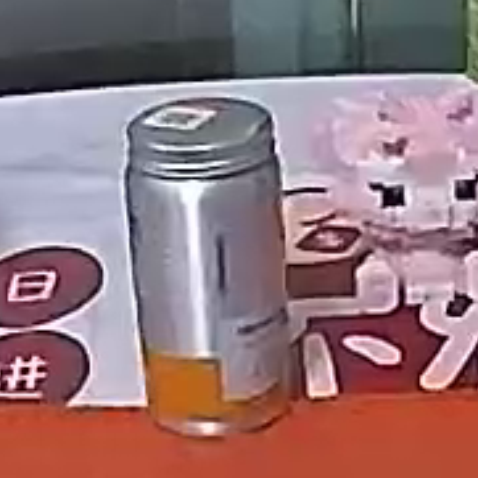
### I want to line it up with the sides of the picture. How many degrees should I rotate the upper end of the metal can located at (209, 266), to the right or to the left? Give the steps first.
Ends: upper (195, 96); lower (223, 436)
Result: turn it to the right by 5 degrees

